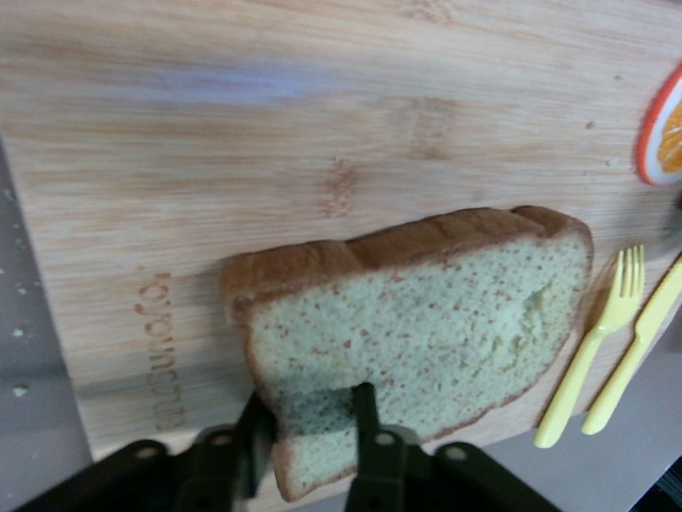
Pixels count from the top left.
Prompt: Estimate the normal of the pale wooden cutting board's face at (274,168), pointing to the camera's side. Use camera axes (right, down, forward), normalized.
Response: x=0.37, y=0.49, z=-0.79

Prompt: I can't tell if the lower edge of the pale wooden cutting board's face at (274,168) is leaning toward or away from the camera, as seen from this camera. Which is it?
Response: Away.

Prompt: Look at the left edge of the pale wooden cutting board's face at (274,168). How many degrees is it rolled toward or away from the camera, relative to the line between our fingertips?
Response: Toward by 21 degrees.

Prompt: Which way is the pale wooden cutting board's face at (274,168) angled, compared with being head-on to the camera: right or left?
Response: Right.

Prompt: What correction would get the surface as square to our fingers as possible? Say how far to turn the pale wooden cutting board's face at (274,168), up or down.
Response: Turn it up by 26 degrees.

